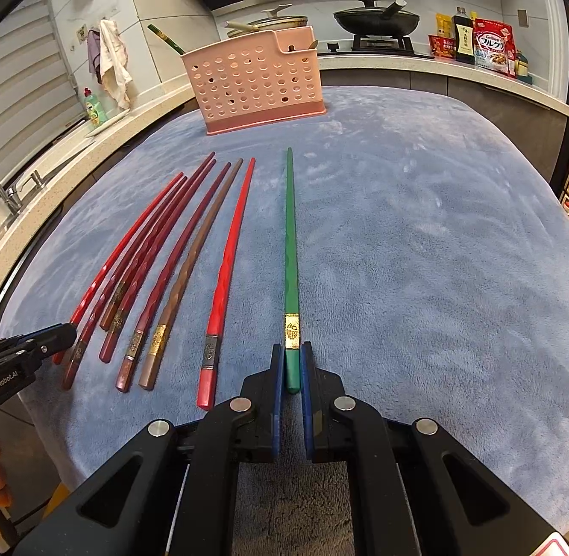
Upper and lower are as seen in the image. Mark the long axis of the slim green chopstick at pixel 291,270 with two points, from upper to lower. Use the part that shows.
289,147 and 293,393
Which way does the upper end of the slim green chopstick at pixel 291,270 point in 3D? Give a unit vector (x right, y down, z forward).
[0.00, -0.78, 0.63]
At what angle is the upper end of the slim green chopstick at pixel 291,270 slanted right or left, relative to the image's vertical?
Left by 1°.
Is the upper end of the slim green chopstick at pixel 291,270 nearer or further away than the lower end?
Further away.
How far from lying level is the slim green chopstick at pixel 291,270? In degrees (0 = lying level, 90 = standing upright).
1°.
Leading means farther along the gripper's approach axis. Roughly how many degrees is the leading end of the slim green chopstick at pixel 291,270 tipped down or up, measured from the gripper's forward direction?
Up by 39°.
